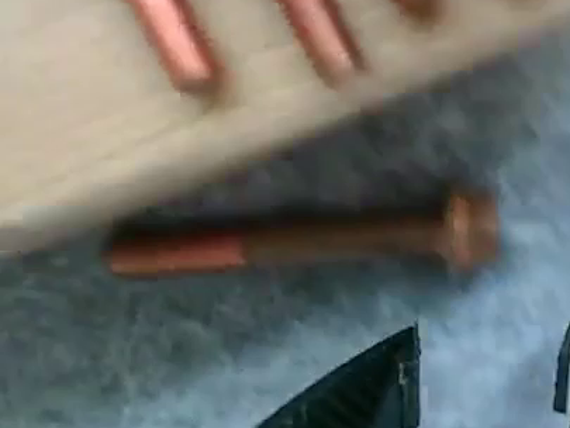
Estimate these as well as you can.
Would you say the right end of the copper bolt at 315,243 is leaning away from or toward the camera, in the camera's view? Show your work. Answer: Ends: right 498,226; left 106,261
Axis, left to right (right, down, forward): x=0.94, y=-0.10, z=-0.34
Result: Toward the camera
